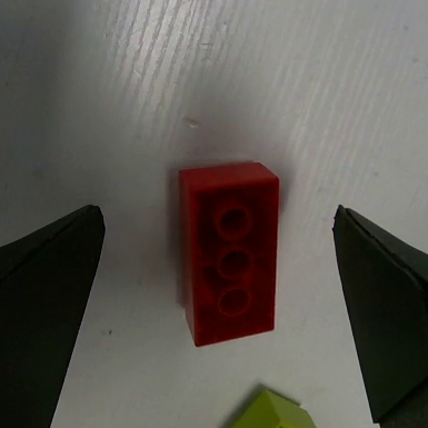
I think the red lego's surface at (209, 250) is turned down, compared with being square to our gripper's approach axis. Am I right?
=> Nope.
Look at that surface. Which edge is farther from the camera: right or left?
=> Right.
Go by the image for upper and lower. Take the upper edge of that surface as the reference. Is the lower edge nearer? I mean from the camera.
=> Nope.
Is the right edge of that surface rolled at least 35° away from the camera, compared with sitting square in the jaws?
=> Nope.
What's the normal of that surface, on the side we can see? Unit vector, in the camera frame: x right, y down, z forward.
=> x=0.23, y=0.40, z=-0.89
